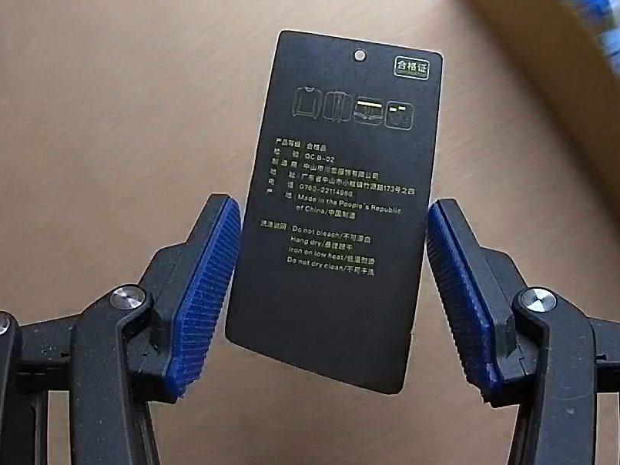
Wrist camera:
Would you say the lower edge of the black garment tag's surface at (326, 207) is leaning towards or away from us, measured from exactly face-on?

Towards us

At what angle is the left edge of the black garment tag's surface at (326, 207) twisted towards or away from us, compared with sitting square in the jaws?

Away from us by 5 degrees

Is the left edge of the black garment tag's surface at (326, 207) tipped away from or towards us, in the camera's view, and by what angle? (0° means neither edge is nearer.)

Away from us by 5 degrees

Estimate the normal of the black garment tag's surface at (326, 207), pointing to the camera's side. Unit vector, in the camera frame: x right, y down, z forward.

(-0.11, -0.11, -0.99)

